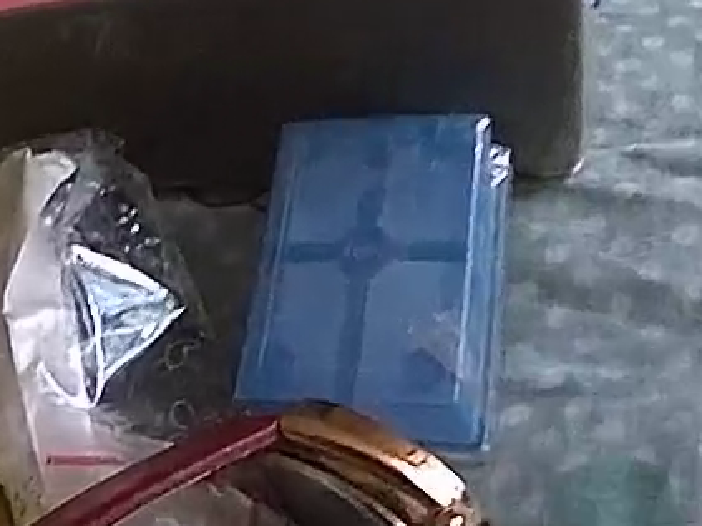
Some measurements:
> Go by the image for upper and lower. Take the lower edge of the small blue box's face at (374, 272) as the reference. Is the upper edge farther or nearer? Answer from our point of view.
farther
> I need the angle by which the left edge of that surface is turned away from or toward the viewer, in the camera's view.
11° away
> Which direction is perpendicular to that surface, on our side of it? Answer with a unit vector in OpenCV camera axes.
x=-0.20, y=-0.45, z=-0.87
